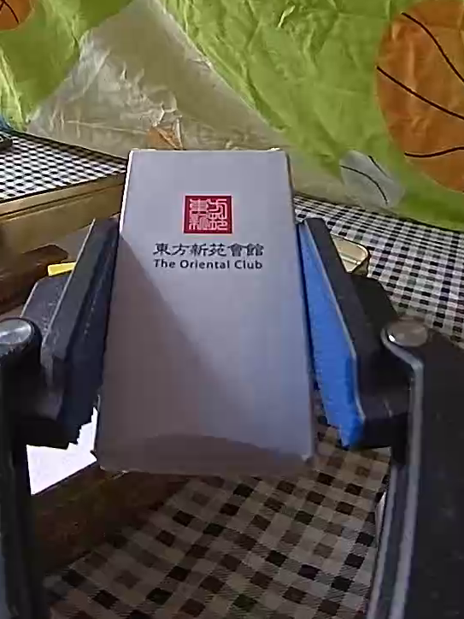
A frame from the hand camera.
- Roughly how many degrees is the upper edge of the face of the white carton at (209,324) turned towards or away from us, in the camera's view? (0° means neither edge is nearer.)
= away from us by 22 degrees
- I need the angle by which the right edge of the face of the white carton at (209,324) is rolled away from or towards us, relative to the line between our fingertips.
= towards us by 1 degree
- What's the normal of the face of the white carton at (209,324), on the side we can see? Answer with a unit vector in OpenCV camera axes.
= [0.03, -0.40, -0.92]
